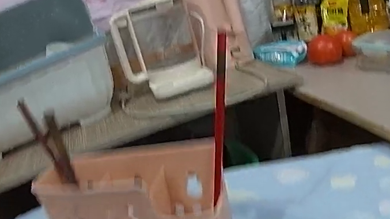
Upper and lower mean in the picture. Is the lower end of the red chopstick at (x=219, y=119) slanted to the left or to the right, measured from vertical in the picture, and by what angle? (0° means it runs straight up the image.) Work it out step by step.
Ends: lower (x=216, y=207); upper (x=221, y=32)
Result: left by 2°
